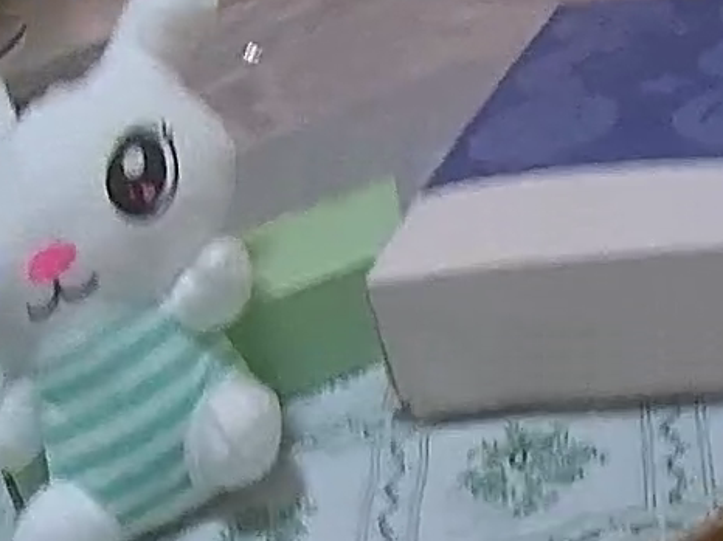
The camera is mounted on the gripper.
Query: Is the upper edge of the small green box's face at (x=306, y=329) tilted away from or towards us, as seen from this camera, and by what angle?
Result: 26° towards us
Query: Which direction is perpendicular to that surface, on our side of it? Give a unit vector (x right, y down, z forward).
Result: [0.02, 0.39, -0.92]
